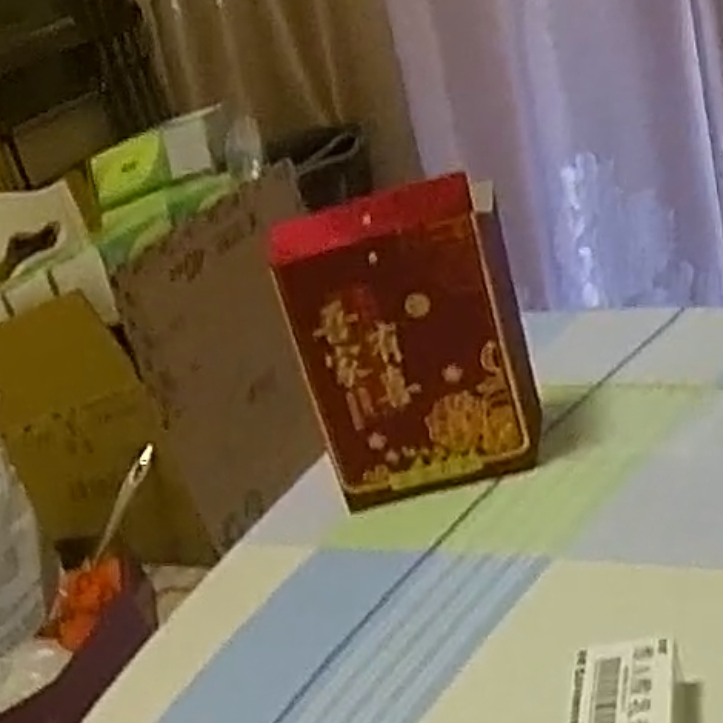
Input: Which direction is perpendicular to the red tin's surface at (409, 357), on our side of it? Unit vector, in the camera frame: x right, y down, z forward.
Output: x=-0.18, y=0.38, z=-0.91
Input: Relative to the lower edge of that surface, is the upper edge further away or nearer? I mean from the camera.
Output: Nearer
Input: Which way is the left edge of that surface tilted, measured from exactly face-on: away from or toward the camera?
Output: Away
